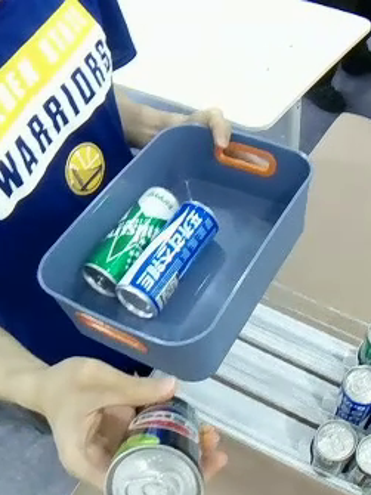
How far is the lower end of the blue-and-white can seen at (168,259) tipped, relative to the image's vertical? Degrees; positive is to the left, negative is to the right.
37
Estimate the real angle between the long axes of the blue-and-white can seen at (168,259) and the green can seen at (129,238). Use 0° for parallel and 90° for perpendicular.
2°.
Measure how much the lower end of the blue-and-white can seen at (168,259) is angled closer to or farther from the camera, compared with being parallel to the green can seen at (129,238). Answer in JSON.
{"direction": "closer", "degrees": 2}
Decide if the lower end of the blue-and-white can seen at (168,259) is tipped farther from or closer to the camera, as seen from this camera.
Closer.
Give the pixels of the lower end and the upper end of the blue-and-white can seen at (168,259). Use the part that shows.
(130,310) and (207,208)
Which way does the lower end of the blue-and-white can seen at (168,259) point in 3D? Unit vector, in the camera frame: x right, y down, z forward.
[-0.53, 0.70, -0.48]
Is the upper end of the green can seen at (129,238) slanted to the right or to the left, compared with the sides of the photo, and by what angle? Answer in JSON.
{"direction": "right", "degrees": 40}
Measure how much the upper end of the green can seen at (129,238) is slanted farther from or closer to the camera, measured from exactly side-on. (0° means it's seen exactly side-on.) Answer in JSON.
{"direction": "farther", "degrees": 24}
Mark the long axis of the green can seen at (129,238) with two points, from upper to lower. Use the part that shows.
(169,192) and (90,286)
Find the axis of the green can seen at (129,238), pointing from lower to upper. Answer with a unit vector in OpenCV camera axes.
[0.55, -0.70, 0.45]
